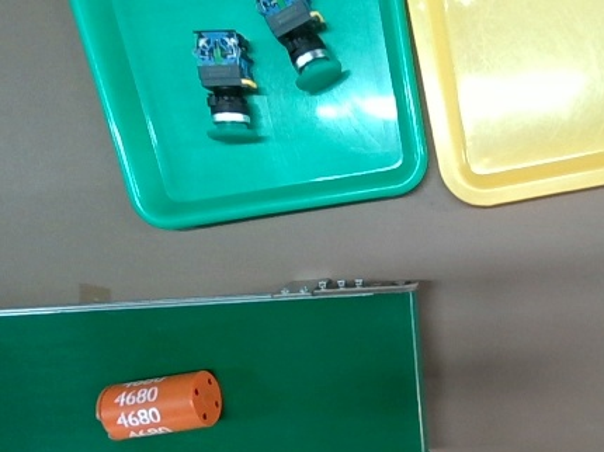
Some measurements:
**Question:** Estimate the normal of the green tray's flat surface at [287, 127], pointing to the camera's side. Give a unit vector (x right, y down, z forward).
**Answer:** [-0.28, 0.09, -0.96]

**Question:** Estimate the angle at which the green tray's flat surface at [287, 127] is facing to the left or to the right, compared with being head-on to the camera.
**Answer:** Left by 17 degrees.

